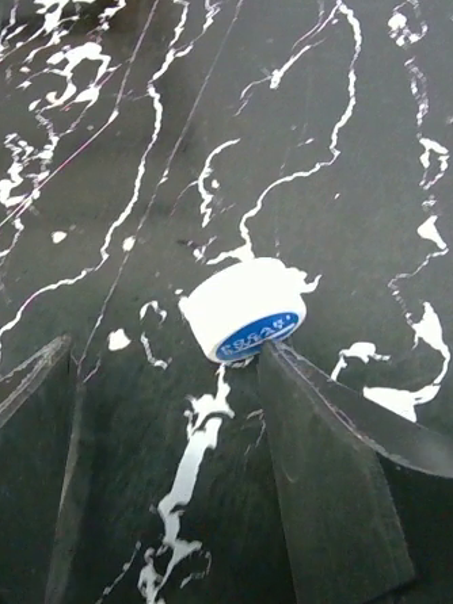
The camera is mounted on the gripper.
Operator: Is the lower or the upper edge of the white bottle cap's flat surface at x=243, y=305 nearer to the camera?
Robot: lower
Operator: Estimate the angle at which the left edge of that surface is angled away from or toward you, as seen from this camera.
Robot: 1 deg away
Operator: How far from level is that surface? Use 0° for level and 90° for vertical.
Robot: 3 deg
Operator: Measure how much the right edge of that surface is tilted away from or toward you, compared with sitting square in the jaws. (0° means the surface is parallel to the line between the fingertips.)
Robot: 7 deg toward
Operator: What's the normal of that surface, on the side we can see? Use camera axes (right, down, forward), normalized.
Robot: [-0.04, -0.50, -0.87]
